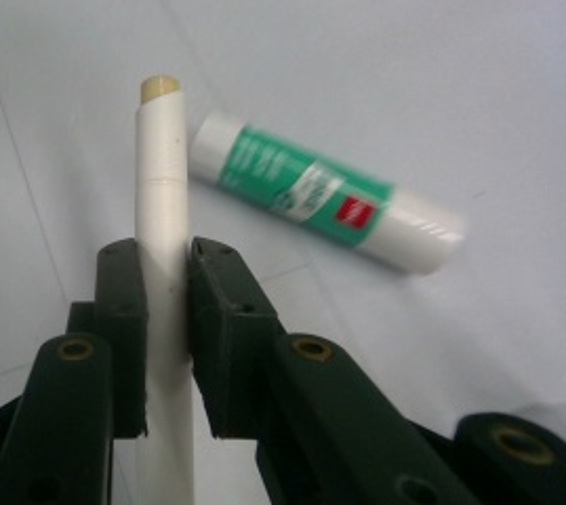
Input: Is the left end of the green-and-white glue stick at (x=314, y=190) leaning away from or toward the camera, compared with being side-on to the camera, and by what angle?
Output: 5° toward
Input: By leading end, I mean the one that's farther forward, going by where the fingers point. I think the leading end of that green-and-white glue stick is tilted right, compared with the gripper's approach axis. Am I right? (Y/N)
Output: N
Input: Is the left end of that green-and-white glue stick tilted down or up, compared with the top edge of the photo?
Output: up
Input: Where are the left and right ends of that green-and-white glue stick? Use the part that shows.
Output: (x=196, y=136) and (x=452, y=254)
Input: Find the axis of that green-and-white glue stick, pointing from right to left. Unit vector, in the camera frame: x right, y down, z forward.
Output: (-0.88, -0.46, -0.08)
